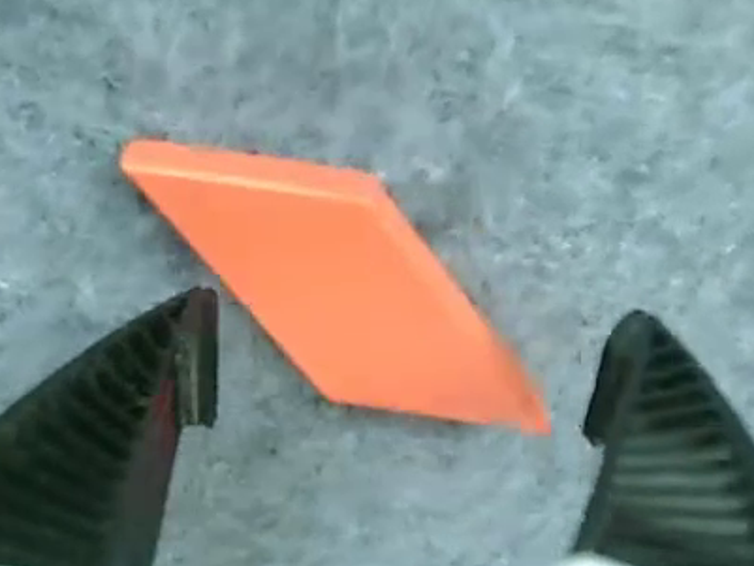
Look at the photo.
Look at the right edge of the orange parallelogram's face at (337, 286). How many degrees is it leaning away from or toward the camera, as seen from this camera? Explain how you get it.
Normal (right, down, forward): [0.09, 0.50, -0.86]
Result: Away from the camera by 3 degrees
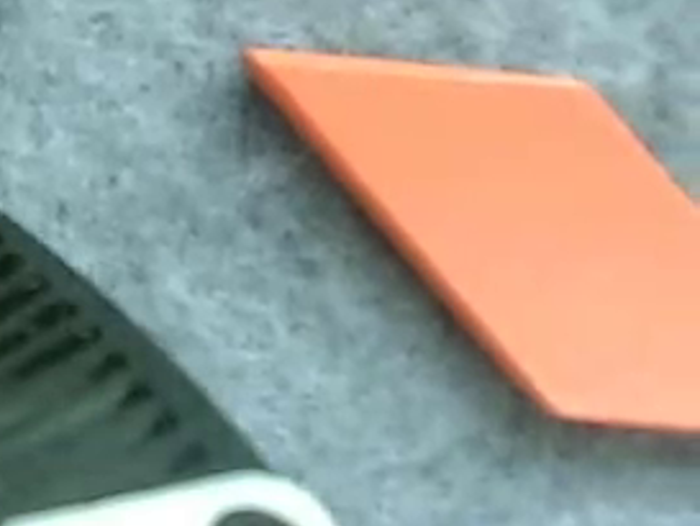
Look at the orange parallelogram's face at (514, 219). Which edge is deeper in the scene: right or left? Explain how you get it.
Normal (right, down, forward): [0.34, 0.16, -0.93]
Result: The right edge
